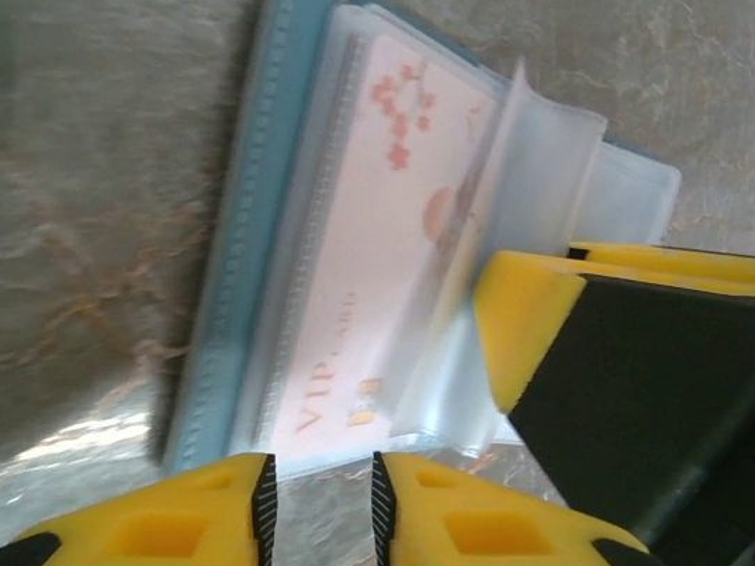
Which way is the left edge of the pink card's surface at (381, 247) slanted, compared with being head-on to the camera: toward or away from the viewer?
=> Toward
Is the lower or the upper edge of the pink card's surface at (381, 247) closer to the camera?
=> Upper
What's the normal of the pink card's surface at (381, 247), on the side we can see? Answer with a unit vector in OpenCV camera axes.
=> (0.66, 0.28, -0.70)
